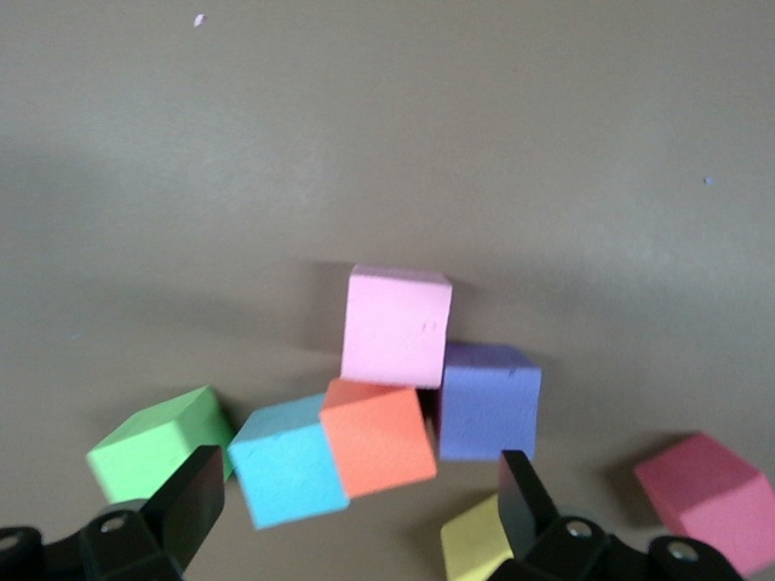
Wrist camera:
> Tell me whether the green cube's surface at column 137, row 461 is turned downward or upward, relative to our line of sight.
Down
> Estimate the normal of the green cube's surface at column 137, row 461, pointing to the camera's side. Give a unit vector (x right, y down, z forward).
[-0.01, 0.11, -0.99]
